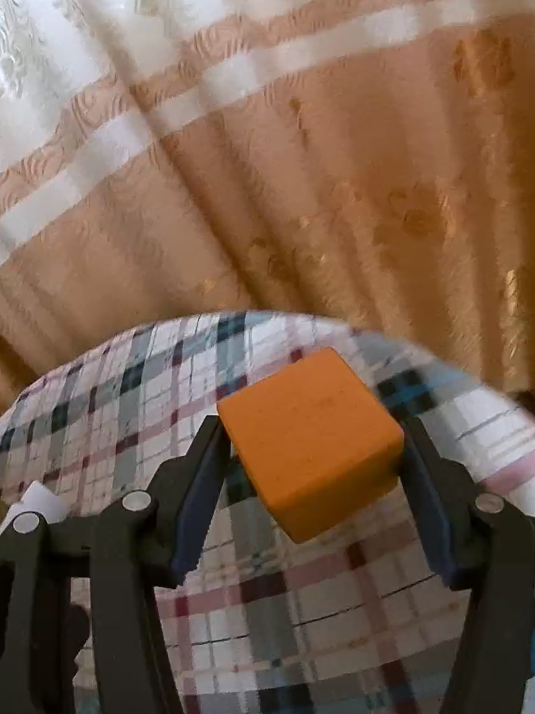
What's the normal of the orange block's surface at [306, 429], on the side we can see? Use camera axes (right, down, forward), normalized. x=-0.20, y=-0.63, z=-0.75
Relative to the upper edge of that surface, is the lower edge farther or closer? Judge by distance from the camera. Closer.
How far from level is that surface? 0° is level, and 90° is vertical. 17°.
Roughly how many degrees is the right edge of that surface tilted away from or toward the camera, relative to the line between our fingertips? 7° toward.
